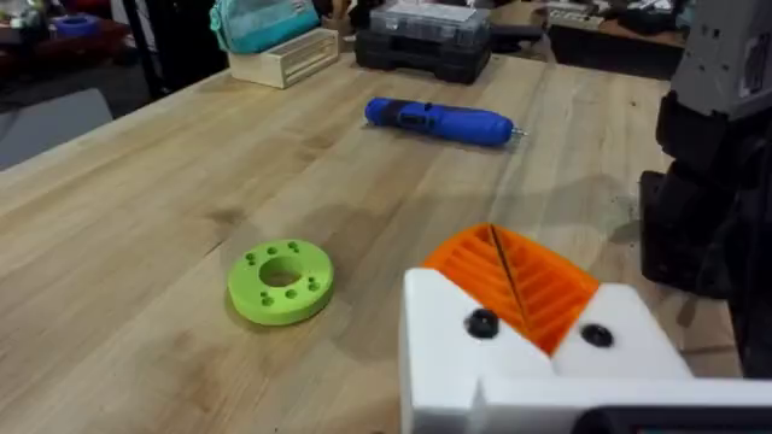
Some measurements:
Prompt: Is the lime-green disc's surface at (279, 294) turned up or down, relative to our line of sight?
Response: up

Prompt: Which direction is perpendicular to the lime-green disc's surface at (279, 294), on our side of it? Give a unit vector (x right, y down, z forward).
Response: [0.04, -0.79, -0.61]

